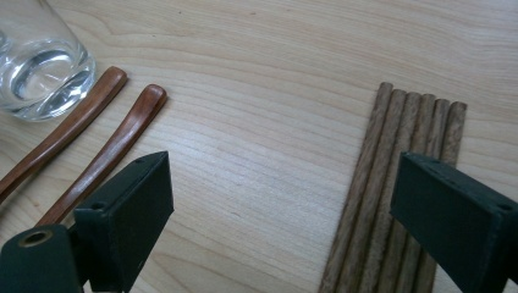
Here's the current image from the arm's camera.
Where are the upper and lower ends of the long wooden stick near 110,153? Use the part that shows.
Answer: 163,90 and 47,229
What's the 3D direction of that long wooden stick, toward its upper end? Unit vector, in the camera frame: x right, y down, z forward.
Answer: [0.48, -0.80, 0.36]
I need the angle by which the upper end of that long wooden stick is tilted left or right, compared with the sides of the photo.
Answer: 40 deg right
